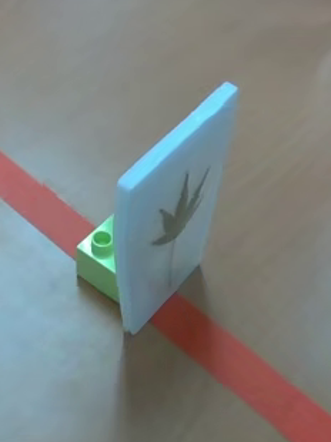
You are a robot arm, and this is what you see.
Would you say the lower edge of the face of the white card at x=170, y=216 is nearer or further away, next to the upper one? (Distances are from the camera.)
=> further away
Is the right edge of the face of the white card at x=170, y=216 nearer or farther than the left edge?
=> farther
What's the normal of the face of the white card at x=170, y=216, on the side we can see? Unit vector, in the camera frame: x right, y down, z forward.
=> (0.81, 0.49, -0.33)
